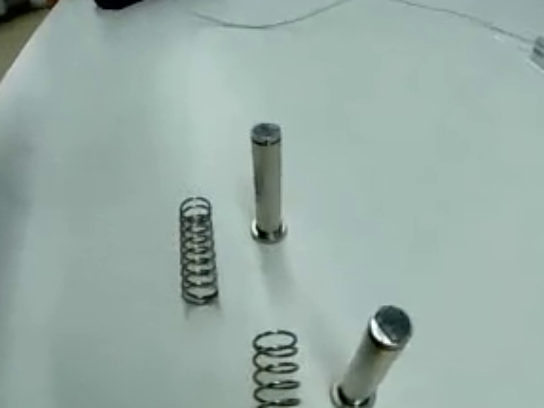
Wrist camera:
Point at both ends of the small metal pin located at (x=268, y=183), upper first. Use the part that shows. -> (x=266, y=124) and (x=269, y=242)
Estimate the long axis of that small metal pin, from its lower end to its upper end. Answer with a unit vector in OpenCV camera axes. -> x=-0.01, y=-0.69, z=-0.72
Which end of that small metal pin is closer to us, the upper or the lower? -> Upper
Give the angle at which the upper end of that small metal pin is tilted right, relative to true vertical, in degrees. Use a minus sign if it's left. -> 0
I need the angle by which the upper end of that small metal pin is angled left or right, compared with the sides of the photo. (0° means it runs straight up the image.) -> Left by 1°
